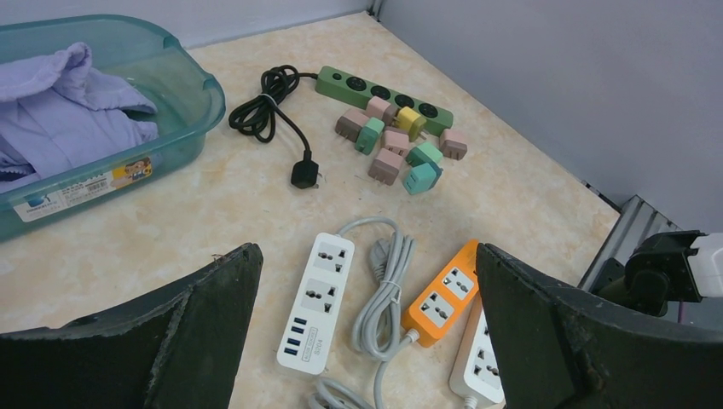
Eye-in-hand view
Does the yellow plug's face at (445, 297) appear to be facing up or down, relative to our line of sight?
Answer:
up
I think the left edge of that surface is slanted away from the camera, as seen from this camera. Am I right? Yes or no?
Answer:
no
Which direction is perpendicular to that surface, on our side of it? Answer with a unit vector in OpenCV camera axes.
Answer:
x=0.25, y=-0.59, z=-0.77
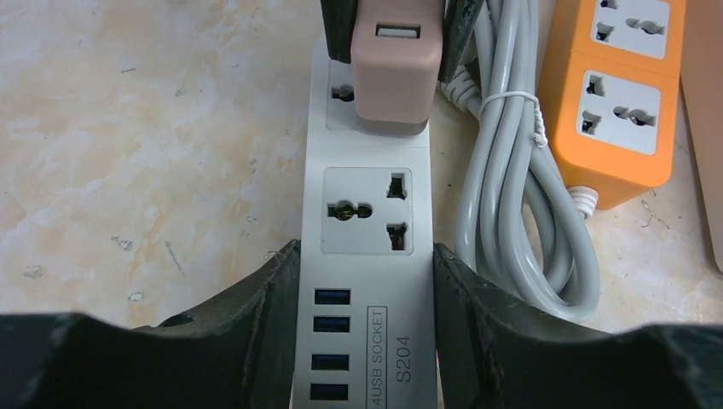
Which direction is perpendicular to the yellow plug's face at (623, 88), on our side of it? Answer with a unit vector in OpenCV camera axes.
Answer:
x=0.02, y=-0.28, z=-0.96
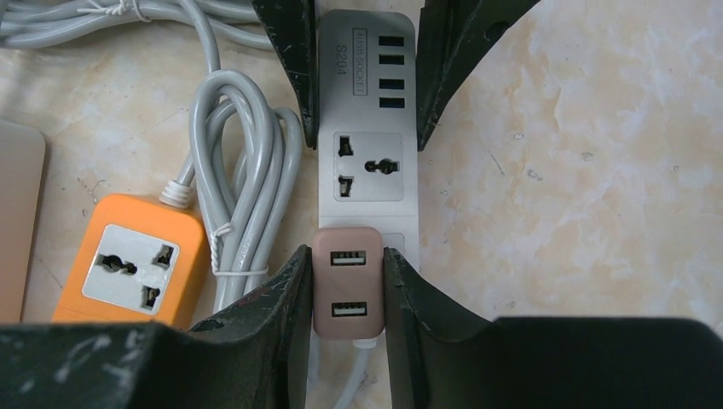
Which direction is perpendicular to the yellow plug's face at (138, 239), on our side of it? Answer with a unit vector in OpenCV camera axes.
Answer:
x=0.12, y=-0.04, z=-0.99
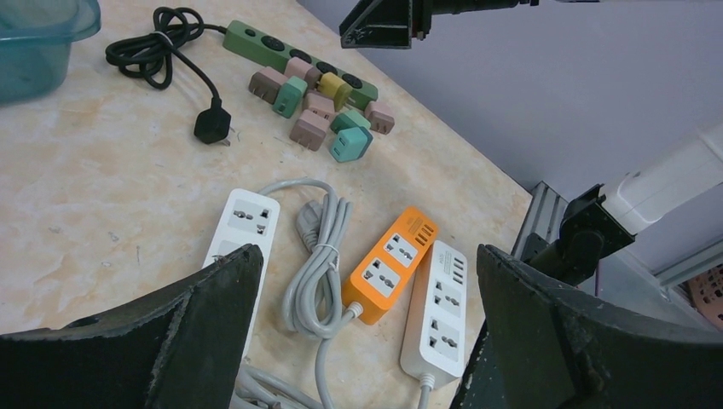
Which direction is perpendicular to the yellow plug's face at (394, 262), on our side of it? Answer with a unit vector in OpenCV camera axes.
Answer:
x=0.44, y=-0.63, z=-0.64
